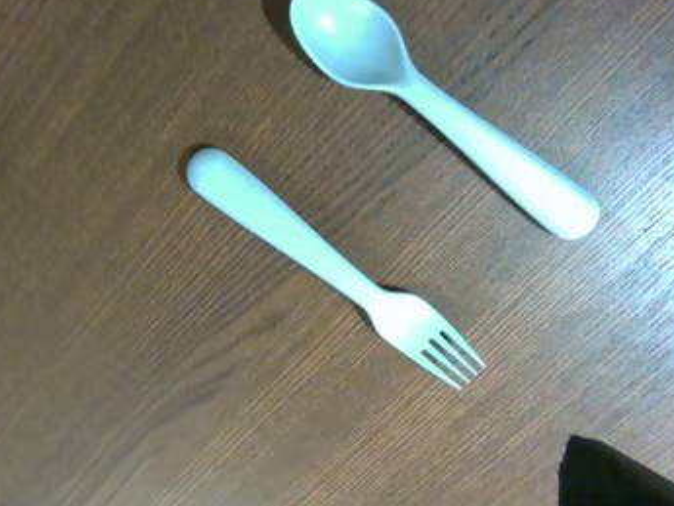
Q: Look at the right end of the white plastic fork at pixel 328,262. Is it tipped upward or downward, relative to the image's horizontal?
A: Down.
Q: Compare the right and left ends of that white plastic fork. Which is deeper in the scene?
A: Right.
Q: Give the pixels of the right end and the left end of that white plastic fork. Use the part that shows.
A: 476,374 and 191,159
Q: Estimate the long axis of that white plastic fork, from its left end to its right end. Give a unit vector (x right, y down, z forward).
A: (0.77, 0.59, 0.24)
